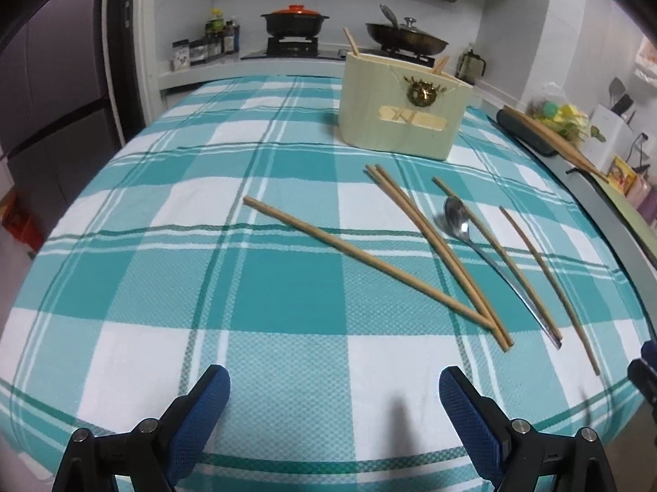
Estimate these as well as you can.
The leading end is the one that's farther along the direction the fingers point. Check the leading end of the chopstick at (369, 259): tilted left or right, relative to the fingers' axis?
left
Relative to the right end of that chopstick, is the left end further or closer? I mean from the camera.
further
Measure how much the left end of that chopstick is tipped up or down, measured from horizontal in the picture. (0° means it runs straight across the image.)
27° up
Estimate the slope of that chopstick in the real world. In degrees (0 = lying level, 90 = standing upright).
0°
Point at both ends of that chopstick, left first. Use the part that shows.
(242, 199) and (492, 326)
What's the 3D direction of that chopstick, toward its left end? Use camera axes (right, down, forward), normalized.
(-0.85, -0.42, 0.32)
